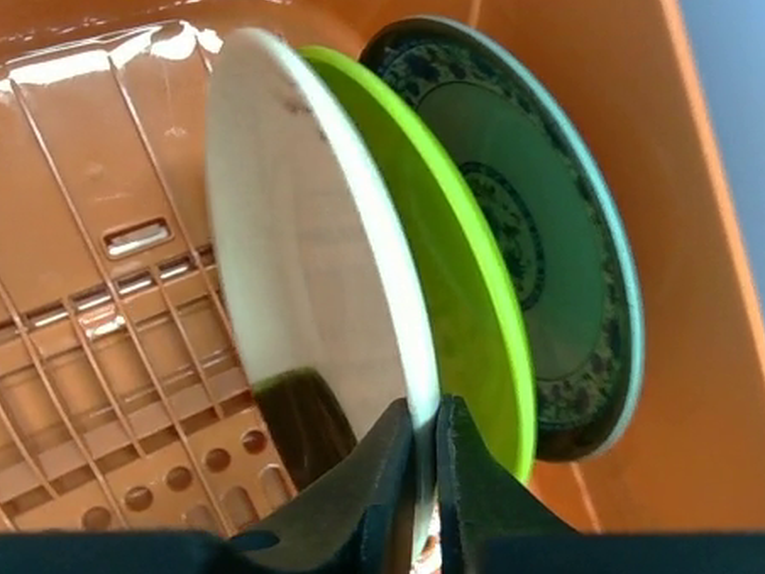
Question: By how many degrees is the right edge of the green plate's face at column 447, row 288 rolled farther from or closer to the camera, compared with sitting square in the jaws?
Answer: Closer to the camera by 50°

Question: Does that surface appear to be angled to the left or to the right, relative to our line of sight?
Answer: To the left

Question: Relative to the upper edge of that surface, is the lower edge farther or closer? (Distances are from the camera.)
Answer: Farther

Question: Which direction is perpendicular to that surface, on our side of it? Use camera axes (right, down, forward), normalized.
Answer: [-0.82, 0.35, -0.46]

